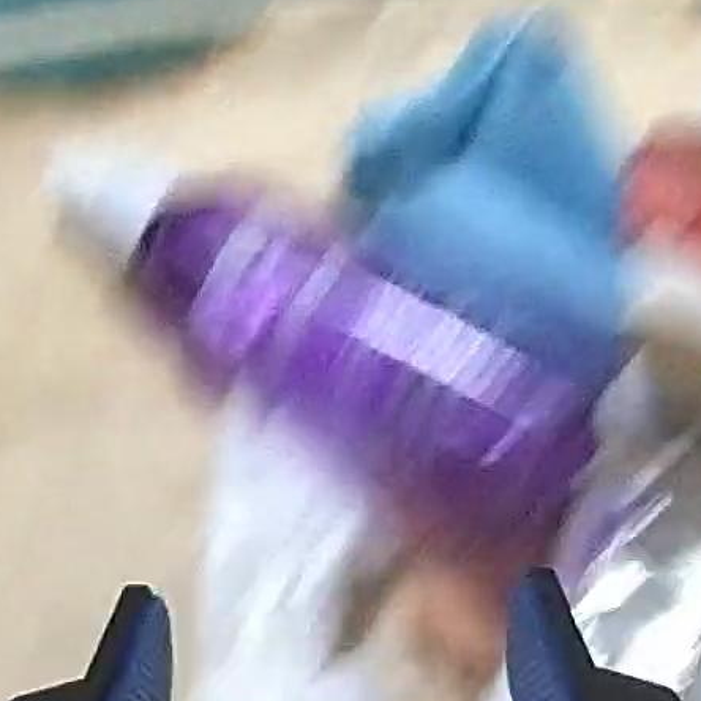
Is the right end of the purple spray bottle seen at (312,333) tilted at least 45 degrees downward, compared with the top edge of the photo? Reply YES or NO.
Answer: NO
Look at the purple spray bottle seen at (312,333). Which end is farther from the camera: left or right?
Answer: Left.
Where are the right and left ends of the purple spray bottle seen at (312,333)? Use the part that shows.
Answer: (567,510) and (57,157)
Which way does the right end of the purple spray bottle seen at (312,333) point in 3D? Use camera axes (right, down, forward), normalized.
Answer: [0.74, 0.51, -0.43]
